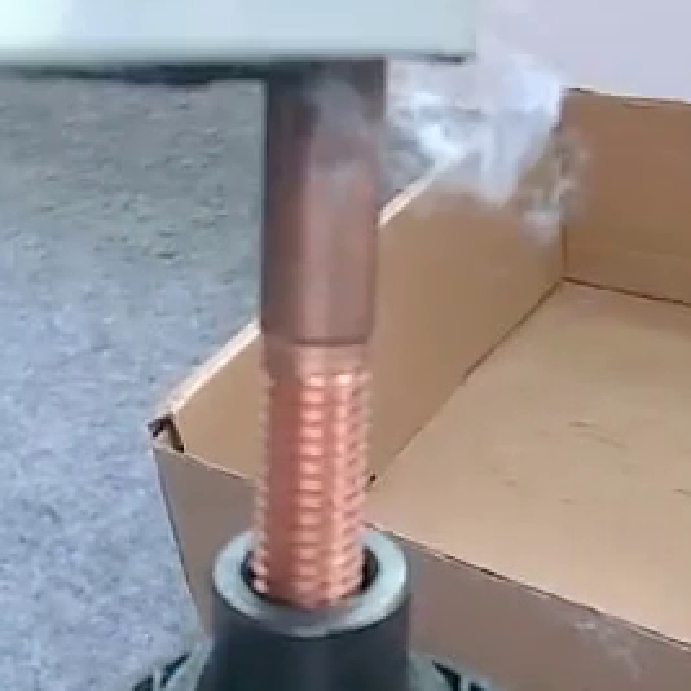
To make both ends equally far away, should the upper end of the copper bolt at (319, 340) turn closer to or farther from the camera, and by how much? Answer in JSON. {"turn": "farther", "degrees": 21}
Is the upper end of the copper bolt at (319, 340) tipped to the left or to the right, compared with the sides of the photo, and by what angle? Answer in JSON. {"direction": "right", "degrees": 1}
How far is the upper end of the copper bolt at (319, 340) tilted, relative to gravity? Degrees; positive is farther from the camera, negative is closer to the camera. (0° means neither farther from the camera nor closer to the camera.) 10
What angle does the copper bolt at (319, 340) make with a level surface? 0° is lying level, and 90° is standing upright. 75 degrees
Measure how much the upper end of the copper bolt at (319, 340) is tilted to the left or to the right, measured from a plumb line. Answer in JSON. {"direction": "right", "degrees": 11}
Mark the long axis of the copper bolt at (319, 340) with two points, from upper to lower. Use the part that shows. (325, 58) and (312, 607)
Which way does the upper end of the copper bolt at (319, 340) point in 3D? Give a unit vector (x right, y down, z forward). [0.04, -0.94, -0.35]
